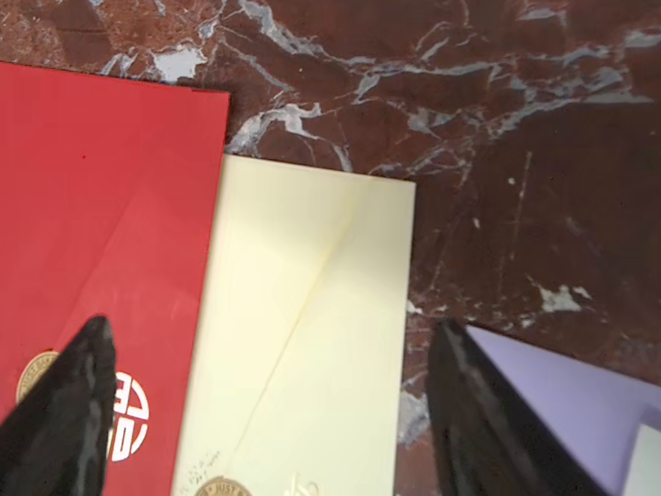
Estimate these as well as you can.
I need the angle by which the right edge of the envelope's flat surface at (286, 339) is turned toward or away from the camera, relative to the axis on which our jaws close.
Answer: 8° toward the camera
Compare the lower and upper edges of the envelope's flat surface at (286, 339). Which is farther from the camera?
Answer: the lower edge
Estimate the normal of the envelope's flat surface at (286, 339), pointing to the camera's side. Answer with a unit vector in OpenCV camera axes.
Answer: [-0.03, 0.10, -0.99]
